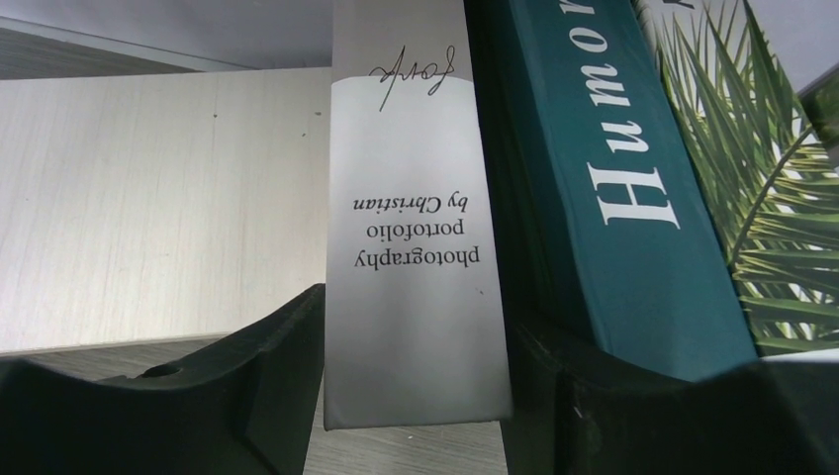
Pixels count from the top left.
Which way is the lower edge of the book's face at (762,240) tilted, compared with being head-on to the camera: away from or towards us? Towards us
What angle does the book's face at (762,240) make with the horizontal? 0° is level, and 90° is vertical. 2 deg
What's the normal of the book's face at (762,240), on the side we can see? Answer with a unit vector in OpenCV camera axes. (0.03, -0.36, -0.93)
